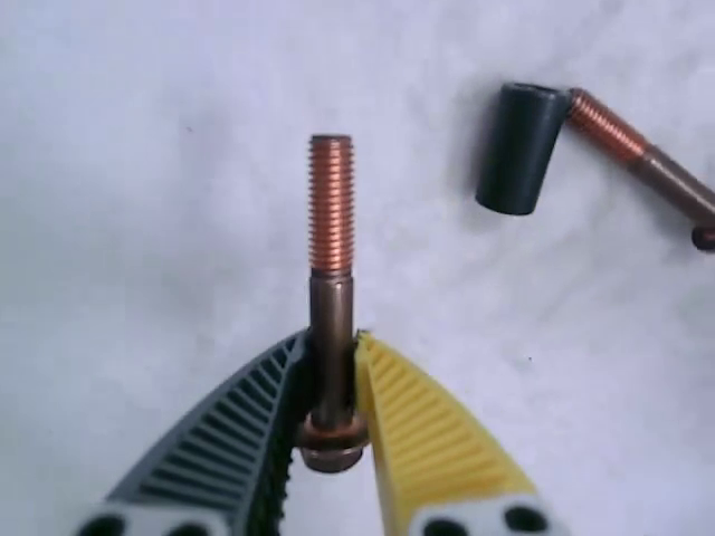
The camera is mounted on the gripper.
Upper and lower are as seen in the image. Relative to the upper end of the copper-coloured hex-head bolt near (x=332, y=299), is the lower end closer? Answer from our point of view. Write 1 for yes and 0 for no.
0

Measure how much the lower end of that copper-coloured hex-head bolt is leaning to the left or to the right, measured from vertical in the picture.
0°.

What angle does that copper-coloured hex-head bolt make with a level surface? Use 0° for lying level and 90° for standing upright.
16°.

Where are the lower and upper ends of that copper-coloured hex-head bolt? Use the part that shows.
(x=333, y=471) and (x=331, y=135)

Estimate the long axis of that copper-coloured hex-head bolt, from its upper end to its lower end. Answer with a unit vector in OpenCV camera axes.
x=-0.01, y=0.96, z=0.28

